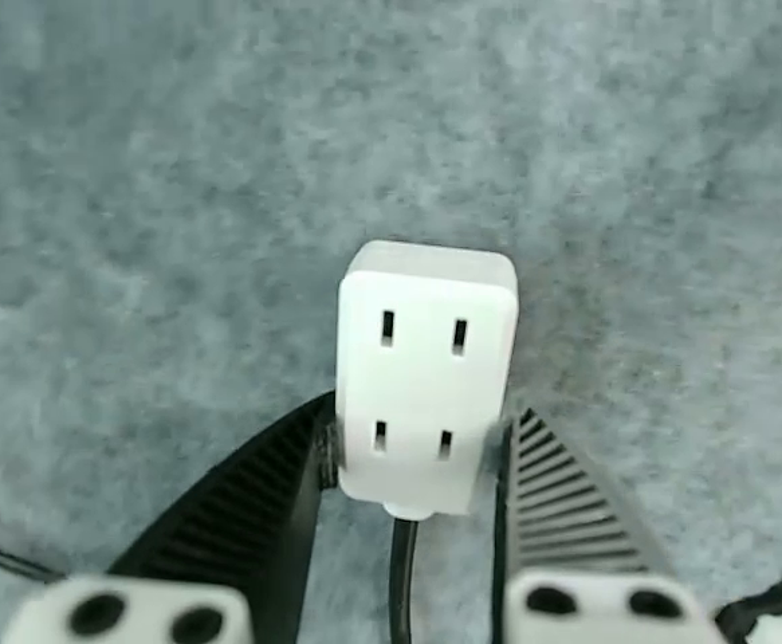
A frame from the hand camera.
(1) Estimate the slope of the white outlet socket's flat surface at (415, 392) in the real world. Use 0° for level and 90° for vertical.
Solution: 9°
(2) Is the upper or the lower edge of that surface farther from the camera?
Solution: the lower edge
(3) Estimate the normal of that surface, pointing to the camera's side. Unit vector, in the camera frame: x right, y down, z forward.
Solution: (-0.13, 0.49, -0.86)
